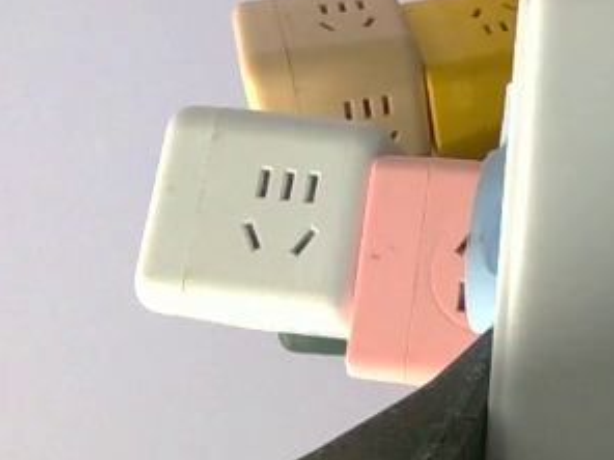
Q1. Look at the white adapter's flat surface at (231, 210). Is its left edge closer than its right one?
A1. No

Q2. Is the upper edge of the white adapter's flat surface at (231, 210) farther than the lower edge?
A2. Yes

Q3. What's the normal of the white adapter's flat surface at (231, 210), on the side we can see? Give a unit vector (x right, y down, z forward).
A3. (-0.37, -0.17, -0.91)

